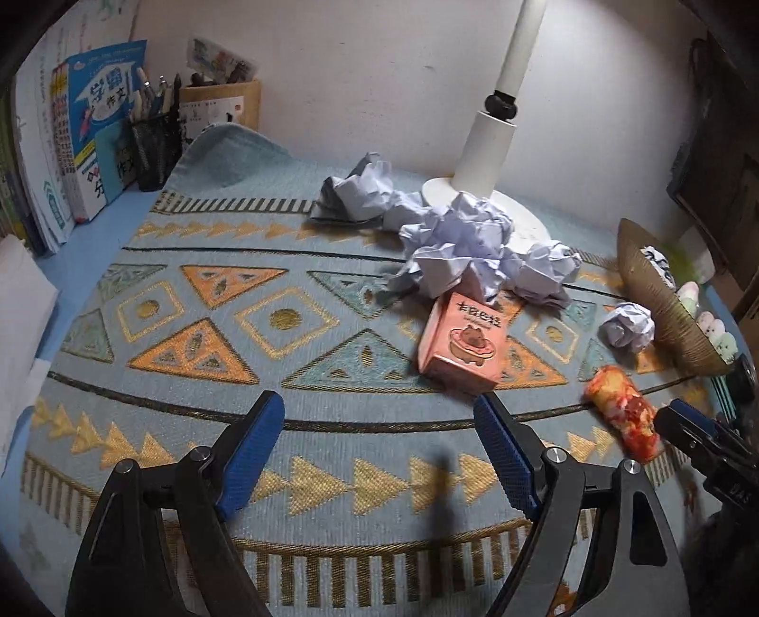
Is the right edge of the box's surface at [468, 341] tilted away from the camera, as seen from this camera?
Yes
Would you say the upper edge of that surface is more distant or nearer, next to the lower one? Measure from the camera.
More distant
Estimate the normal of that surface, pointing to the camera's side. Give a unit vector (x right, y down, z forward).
[0.17, -0.67, -0.73]
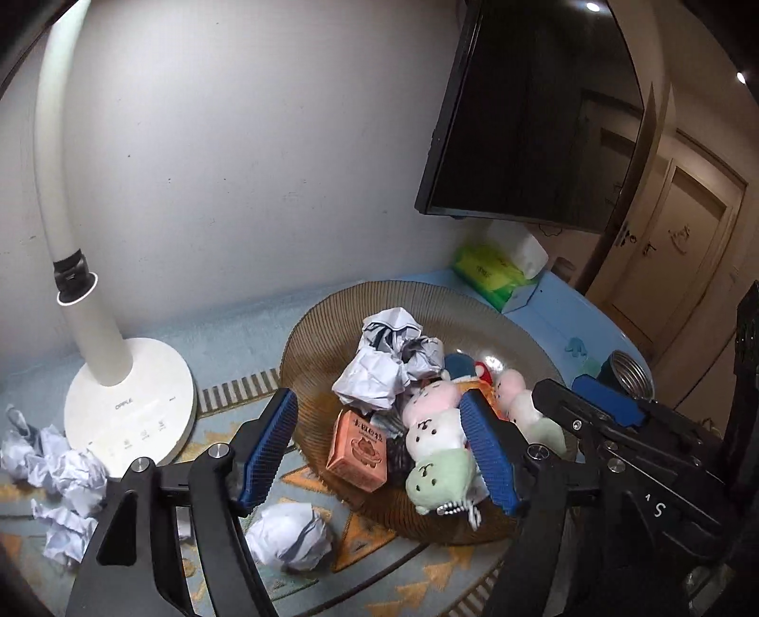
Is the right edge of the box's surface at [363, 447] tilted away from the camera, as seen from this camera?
Yes
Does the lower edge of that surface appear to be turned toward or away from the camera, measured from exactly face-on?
Toward
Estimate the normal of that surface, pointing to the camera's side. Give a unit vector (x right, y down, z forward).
[0.65, -0.73, -0.22]
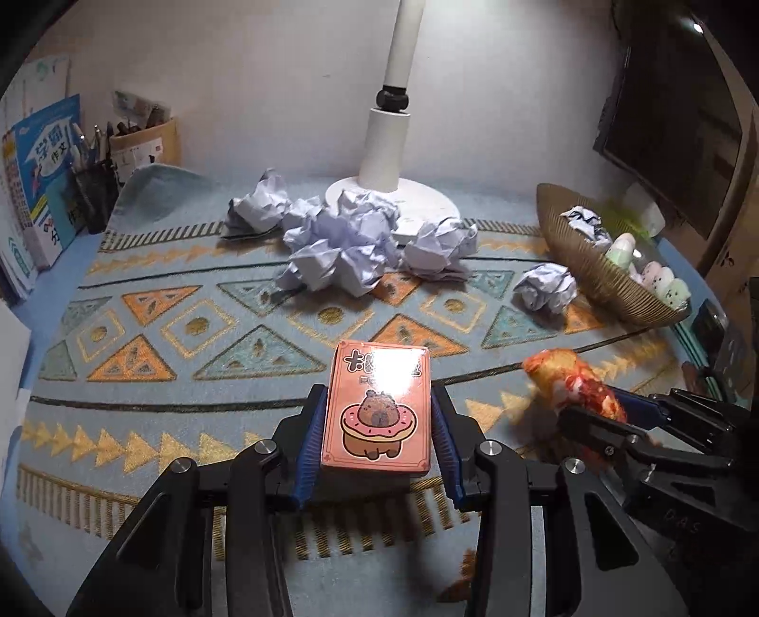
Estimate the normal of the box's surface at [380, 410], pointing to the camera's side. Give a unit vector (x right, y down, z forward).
[0.07, -0.64, -0.76]
